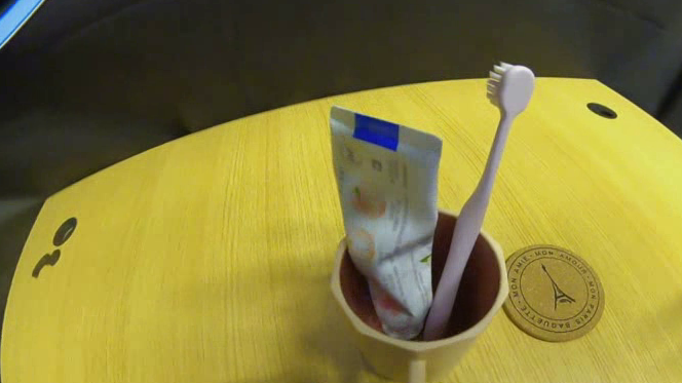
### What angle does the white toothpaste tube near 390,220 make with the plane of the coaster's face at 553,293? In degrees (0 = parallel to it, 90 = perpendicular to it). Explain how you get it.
Ends: upper 376,102; lower 404,339
Axis, lower to upper (right, down, forward): [-0.17, -0.87, -0.45]
Other normal: [-0.13, -0.71, -0.69]
Result: 73 degrees

